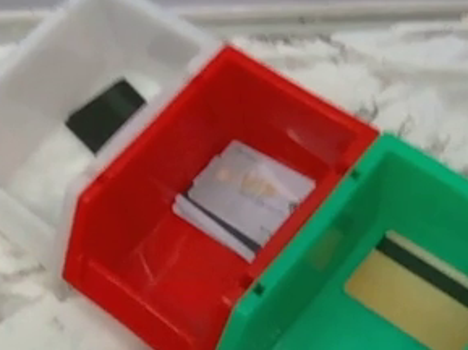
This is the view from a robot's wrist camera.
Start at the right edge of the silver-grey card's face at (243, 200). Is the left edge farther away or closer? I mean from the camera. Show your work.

Normal (right, down, forward): (-0.14, -0.53, -0.84)
Result: Farther away.

